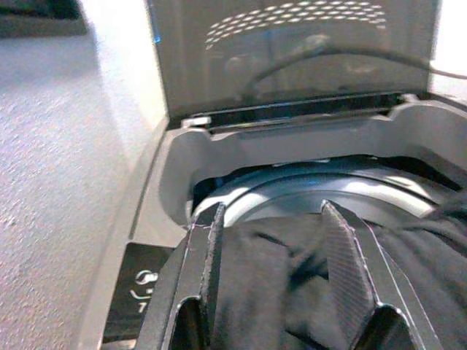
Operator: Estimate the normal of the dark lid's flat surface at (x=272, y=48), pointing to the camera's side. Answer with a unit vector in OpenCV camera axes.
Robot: [0.06, 0.42, -0.90]
